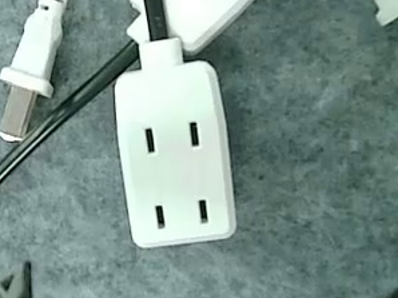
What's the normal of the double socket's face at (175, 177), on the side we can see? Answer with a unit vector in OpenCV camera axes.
(0.11, 0.12, -0.99)
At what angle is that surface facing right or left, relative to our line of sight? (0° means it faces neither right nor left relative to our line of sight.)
right by 4°
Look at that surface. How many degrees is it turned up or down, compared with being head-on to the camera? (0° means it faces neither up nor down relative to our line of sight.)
down by 9°
